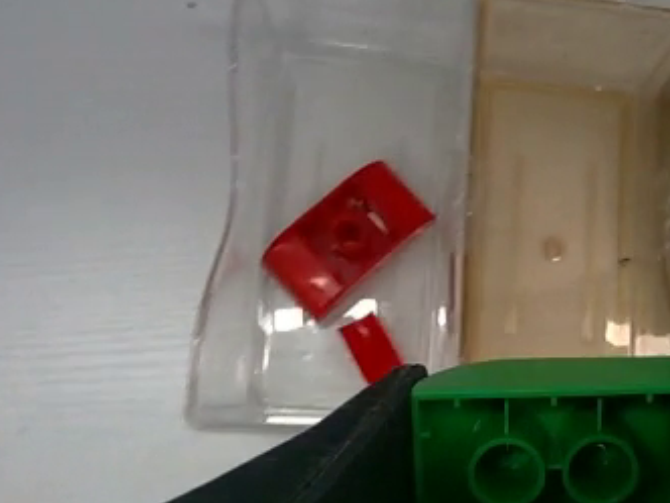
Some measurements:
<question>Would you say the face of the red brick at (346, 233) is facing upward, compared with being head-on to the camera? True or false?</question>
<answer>true</answer>
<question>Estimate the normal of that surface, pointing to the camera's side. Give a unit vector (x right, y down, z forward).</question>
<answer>x=0.03, y=-0.21, z=-0.98</answer>
